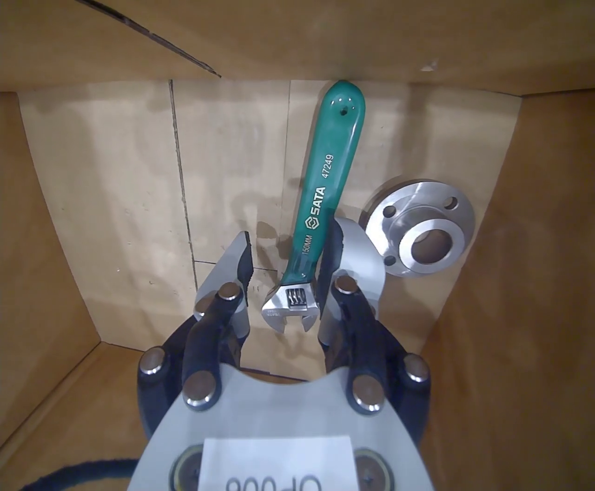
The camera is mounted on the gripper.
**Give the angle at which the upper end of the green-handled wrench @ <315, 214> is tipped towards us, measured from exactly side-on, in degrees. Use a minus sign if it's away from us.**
22

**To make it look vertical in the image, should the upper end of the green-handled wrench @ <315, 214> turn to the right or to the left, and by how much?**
Turn it left by 15 degrees

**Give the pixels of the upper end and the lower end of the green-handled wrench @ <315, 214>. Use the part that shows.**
<350, 82> and <281, 332>

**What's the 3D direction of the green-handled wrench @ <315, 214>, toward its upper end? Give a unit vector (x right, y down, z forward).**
(0.23, -0.88, -0.42)

